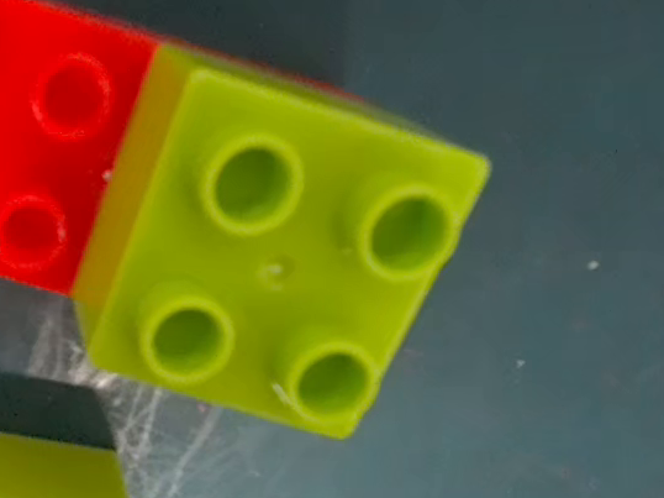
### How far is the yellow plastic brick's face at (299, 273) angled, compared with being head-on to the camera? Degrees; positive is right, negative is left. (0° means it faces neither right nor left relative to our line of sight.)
21

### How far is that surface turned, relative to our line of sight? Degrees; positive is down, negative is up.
18

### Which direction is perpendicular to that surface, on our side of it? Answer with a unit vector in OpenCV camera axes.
x=0.37, y=0.27, z=-0.89

